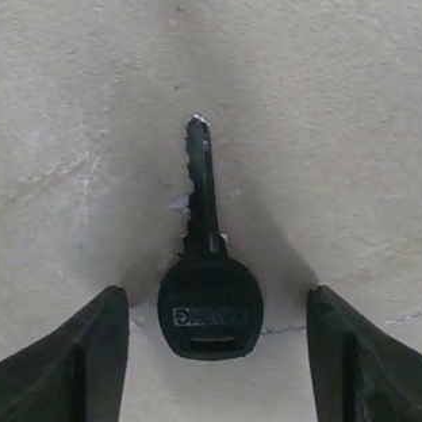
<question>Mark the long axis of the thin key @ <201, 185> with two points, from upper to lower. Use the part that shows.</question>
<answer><197, 115> and <205, 254></answer>
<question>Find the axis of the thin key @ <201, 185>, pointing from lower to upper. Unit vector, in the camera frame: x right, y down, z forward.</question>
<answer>[-0.05, -0.95, -0.32]</answer>
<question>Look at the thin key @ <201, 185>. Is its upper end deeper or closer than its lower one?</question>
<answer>closer</answer>
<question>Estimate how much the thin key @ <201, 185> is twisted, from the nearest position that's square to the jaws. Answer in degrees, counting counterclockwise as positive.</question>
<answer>3</answer>
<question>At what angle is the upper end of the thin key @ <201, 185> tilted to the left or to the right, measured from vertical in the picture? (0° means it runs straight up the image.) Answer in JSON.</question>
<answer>{"direction": "left", "degrees": 3}</answer>
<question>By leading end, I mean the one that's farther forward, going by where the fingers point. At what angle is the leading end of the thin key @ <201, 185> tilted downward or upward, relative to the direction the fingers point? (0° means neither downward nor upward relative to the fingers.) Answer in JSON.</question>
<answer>{"direction": "up", "degrees": 60}</answer>
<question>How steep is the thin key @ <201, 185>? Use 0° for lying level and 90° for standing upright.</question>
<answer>5 deg</answer>
